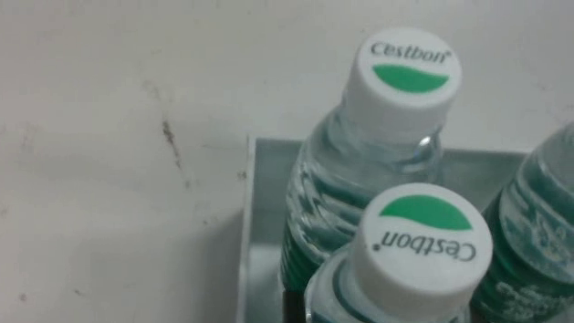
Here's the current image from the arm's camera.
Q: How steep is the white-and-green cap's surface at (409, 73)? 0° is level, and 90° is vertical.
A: 3°
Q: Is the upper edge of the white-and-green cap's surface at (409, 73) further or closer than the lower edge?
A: further
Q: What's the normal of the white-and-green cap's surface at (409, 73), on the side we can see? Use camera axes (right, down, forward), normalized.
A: x=0.03, y=-0.51, z=-0.86
